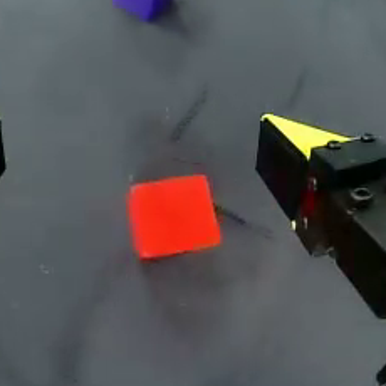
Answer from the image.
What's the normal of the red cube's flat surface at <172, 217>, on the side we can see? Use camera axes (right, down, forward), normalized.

(0.16, -0.18, -0.97)

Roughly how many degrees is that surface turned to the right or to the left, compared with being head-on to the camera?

Right by 6°

